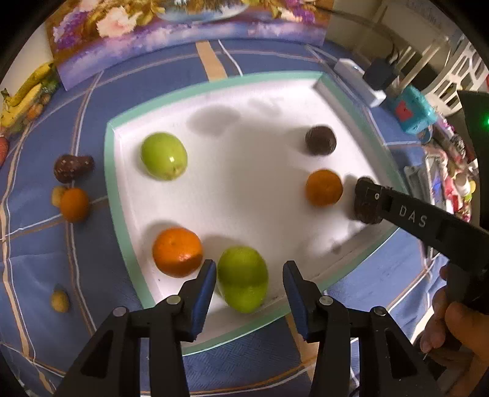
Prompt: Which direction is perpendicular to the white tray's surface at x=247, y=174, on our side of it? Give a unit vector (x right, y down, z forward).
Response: (0.12, -0.31, -0.94)

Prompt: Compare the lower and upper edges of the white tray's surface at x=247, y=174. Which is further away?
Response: The upper edge.

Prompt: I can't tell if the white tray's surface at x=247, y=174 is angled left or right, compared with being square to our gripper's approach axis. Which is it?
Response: Right.

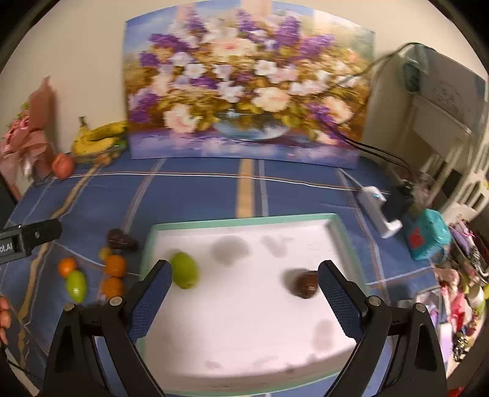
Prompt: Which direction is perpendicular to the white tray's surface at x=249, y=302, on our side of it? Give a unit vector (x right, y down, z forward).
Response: (0.04, -0.70, -0.71)

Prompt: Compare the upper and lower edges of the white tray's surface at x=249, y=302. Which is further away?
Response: The upper edge.

